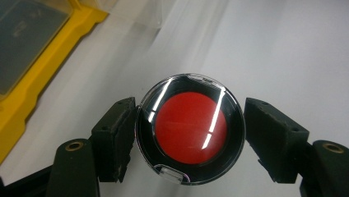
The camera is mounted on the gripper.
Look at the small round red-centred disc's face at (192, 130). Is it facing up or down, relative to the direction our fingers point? Up.
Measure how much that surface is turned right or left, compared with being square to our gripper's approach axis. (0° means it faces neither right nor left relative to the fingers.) 0 deg.
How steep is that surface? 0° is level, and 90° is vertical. 5 deg.
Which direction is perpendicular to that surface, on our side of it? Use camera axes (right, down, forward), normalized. [0.00, -0.25, -0.97]
